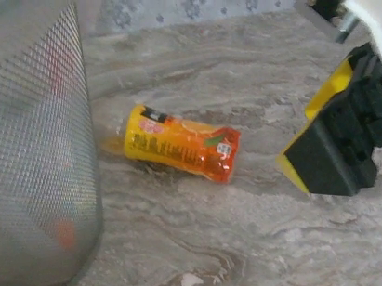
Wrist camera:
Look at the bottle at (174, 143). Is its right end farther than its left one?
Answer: nope
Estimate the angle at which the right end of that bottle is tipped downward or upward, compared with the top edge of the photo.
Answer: 15° downward
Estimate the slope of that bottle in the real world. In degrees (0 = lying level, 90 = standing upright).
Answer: 0°
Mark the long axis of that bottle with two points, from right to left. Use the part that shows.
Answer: (235, 160) and (107, 125)
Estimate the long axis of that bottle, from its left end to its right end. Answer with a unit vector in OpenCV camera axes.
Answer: [0.96, 0.25, -0.14]
